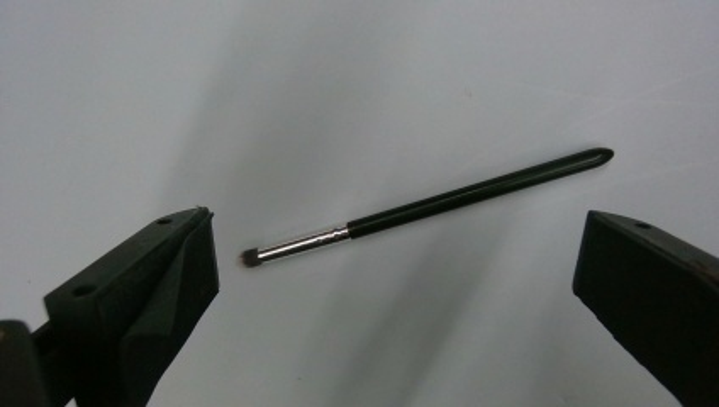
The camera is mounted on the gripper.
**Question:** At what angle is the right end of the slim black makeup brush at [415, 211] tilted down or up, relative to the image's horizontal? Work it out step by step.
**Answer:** Ends: right [613, 152]; left [242, 262]
Result: 17 deg up

